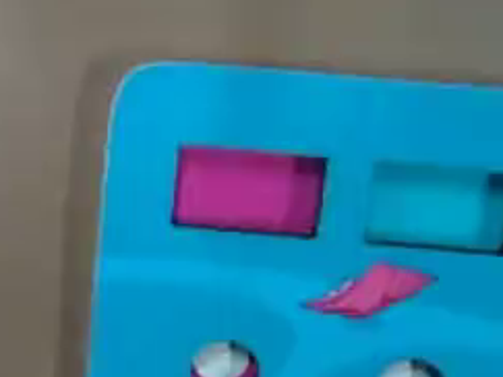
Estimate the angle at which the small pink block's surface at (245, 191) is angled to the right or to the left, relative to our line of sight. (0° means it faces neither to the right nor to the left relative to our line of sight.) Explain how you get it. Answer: Normal (right, down, forward): (0.16, 0.17, -0.97)
Result: Right by 9 degrees.
